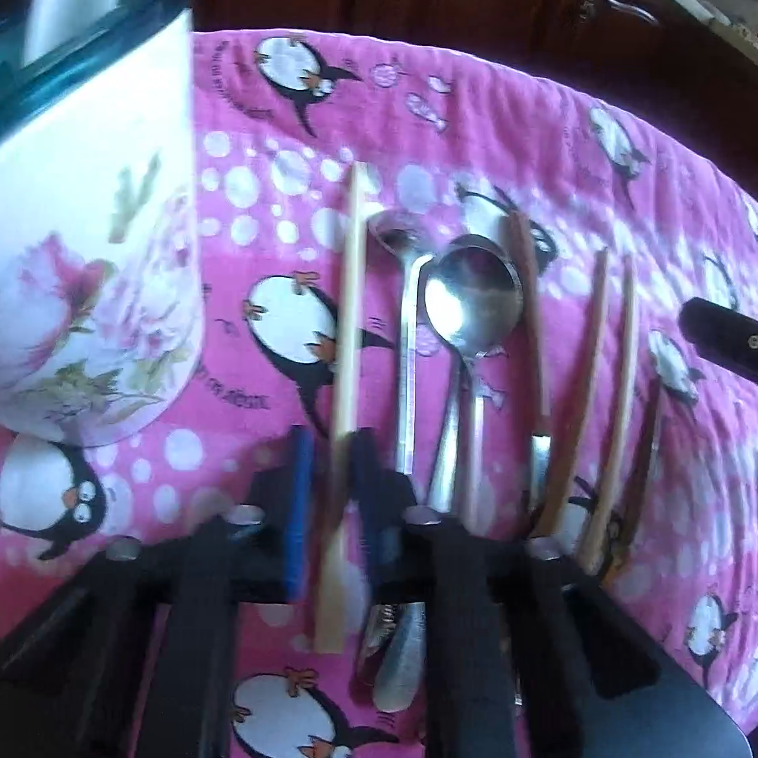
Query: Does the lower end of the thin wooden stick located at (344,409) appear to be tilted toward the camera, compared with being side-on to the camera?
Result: Yep
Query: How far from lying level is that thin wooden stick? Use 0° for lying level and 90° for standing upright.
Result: 1°
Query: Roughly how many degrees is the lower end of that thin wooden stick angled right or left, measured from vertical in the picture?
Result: Left by 4°
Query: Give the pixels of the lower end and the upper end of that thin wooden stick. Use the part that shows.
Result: (323,653) and (359,163)
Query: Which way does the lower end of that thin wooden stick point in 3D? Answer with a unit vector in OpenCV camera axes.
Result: [-0.03, 0.92, -0.38]
